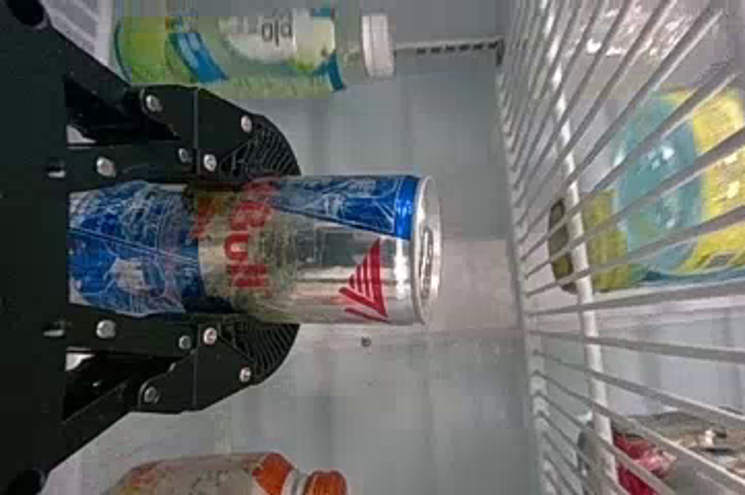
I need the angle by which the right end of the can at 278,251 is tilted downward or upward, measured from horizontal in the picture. upward by 2°
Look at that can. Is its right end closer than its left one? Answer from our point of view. yes
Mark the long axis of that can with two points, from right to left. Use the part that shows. 440,247 and 69,257
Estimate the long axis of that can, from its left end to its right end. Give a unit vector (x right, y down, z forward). [0.96, -0.03, -0.28]
